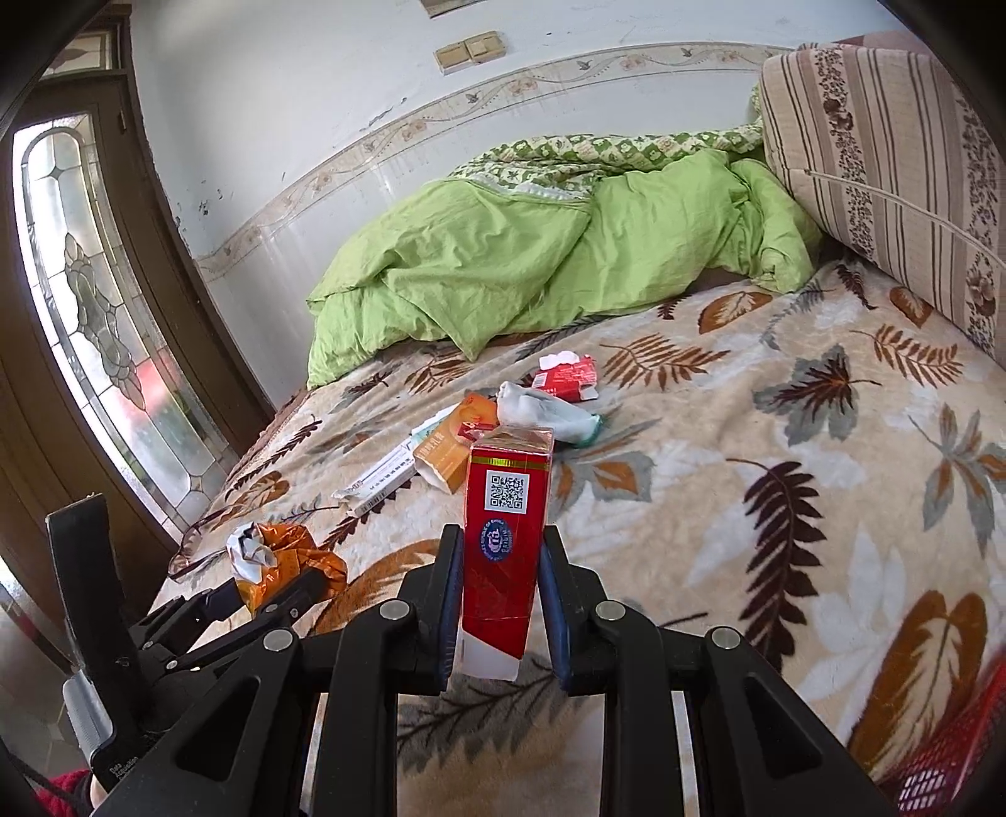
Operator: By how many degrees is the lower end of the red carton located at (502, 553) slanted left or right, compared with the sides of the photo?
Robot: Left by 5 degrees
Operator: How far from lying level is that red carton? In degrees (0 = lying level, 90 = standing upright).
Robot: 54 degrees
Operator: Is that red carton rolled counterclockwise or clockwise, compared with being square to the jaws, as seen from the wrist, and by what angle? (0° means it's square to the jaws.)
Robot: Clockwise by 4 degrees
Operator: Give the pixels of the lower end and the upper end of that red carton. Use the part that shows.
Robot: (492, 678) and (512, 426)
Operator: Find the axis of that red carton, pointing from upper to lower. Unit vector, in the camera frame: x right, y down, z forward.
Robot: x=-0.07, y=1.00, z=0.03
